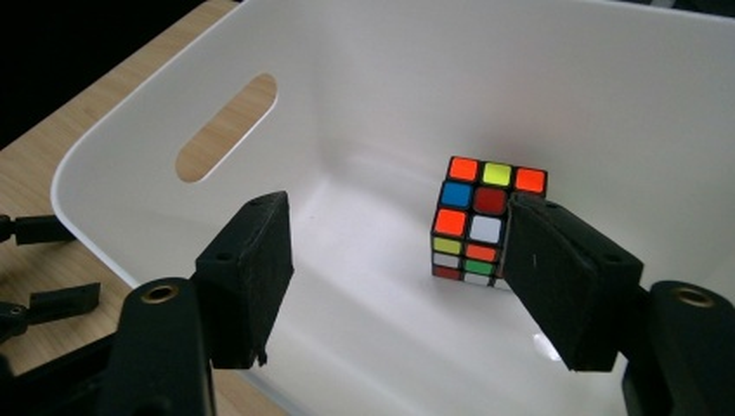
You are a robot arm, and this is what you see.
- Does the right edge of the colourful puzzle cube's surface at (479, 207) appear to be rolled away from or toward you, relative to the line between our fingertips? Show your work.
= Normal (right, down, forward): [-0.15, -0.51, -0.85]
Line between the fingertips: [1.00, 0.01, 0.01]
Result: toward
